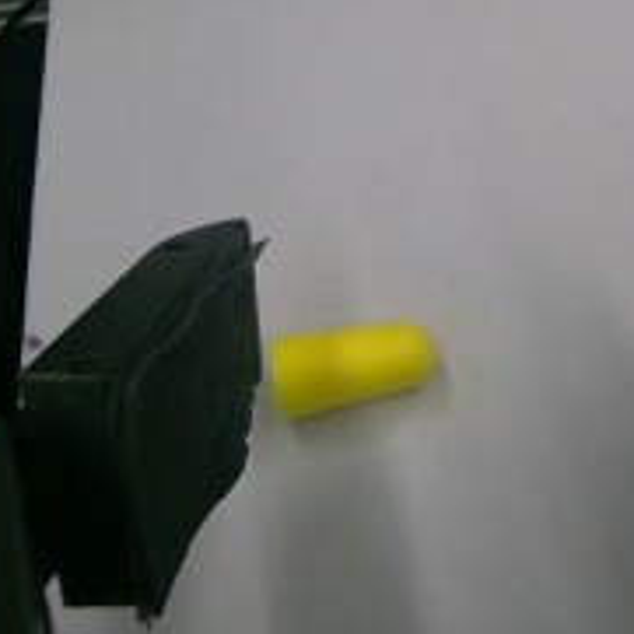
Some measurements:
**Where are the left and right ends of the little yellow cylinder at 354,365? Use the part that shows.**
272,379 and 433,351

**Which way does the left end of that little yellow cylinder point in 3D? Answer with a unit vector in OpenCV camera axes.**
x=-0.98, y=0.14, z=-0.11

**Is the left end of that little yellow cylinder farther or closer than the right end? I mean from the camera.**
Closer

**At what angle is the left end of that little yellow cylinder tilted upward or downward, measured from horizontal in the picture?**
10° down

